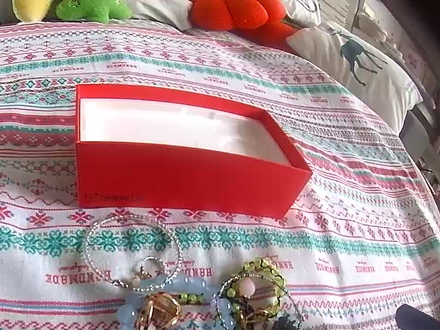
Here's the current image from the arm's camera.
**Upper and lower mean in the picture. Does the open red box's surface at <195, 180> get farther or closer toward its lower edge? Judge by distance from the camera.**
Farther

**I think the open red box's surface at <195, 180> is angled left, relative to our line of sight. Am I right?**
No

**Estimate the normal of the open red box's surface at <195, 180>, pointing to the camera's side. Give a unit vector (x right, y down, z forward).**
(0.29, 0.64, -0.71)

